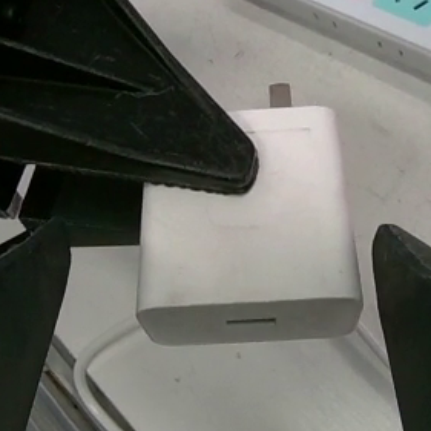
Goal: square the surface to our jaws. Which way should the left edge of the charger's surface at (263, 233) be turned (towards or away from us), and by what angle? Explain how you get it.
Normal (right, down, forward): (-0.15, -0.40, -0.91)
Line between the fingertips: (1.00, 0.01, -0.05)
Result: turn it towards us by 6°
